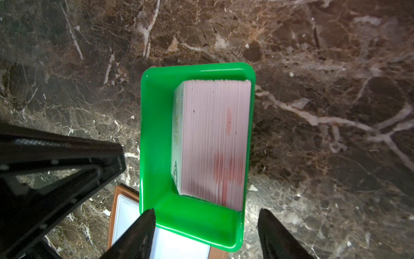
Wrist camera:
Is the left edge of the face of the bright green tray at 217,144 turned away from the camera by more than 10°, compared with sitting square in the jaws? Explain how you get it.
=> Normal (right, down, forward): [-0.33, 0.03, -0.94]
Line between the fingertips: [1.00, 0.00, 0.02]
Result: Yes.
